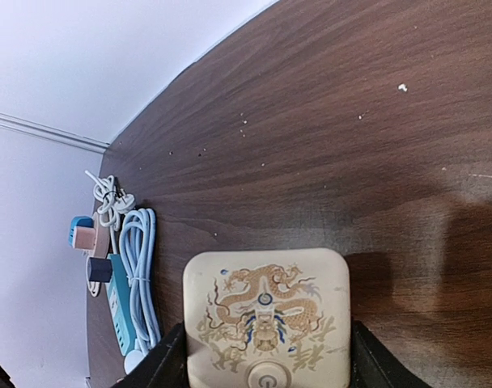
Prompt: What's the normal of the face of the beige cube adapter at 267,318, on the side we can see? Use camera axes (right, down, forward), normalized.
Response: [-0.09, -0.31, -0.95]

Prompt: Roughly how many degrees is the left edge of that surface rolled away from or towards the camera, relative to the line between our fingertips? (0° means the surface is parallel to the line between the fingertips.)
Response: Away by 1°.

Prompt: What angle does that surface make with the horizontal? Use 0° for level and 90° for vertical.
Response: 43°.

